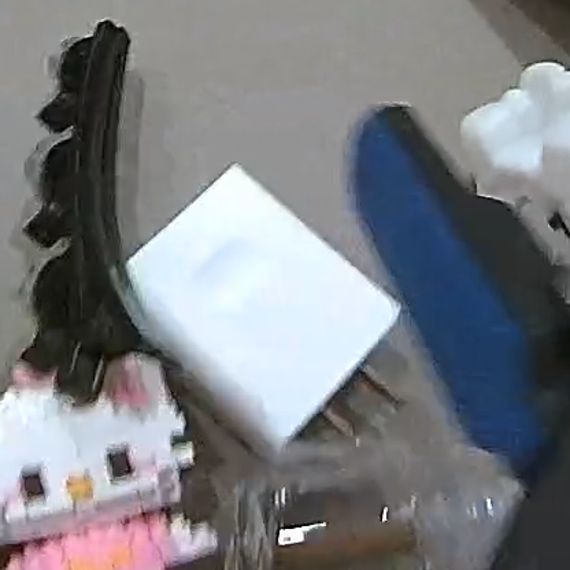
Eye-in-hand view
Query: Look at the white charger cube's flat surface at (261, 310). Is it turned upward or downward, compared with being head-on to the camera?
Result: Up.
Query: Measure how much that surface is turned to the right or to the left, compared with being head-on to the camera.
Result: Right by 12°.
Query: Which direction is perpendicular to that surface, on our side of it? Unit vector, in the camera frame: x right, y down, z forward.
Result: x=0.23, y=-0.28, z=-0.93
